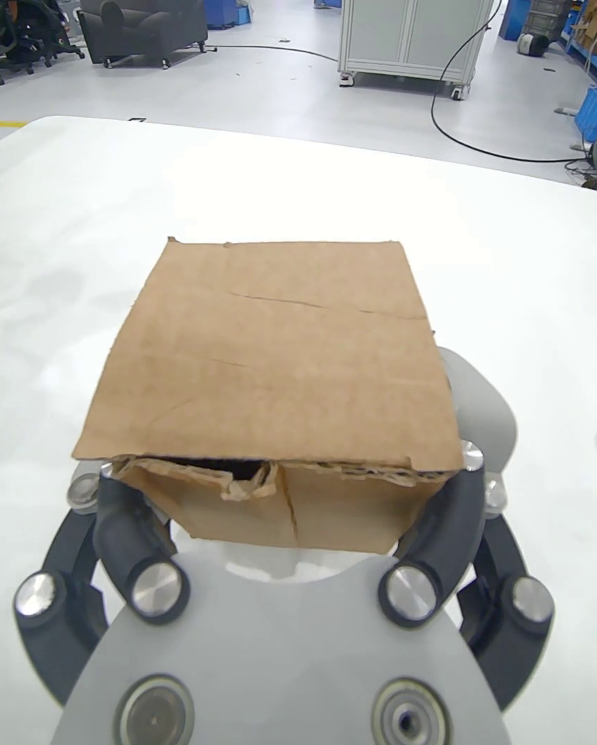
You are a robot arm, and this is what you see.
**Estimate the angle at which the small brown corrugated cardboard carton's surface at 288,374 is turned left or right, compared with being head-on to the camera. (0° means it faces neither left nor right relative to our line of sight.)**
Left by 3 degrees.

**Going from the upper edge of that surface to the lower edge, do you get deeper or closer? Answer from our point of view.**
Closer.

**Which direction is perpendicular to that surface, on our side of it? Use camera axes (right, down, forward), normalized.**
(-0.01, -0.53, -0.84)

